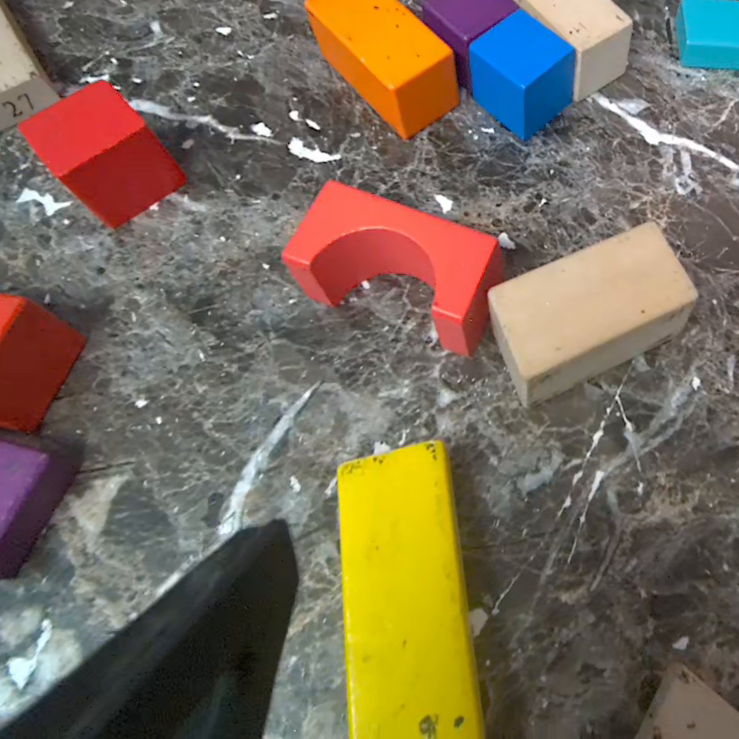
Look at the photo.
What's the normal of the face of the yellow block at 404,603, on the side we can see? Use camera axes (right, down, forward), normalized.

[-0.22, -0.32, -0.92]

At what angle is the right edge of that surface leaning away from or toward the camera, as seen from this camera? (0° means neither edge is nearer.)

Toward the camera by 10 degrees.

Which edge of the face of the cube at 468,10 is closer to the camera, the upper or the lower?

The lower edge.

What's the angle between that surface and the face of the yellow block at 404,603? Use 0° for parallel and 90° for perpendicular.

1 degree.

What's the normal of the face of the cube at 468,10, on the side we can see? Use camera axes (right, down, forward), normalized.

[-0.24, -0.30, -0.92]

